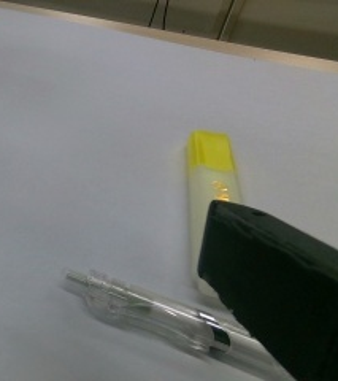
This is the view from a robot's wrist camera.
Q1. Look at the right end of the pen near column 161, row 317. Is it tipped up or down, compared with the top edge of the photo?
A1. down

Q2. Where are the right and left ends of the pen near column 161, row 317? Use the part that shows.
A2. column 293, row 368 and column 63, row 279

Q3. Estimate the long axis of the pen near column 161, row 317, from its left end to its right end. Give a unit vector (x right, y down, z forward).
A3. [0.97, 0.26, -0.02]

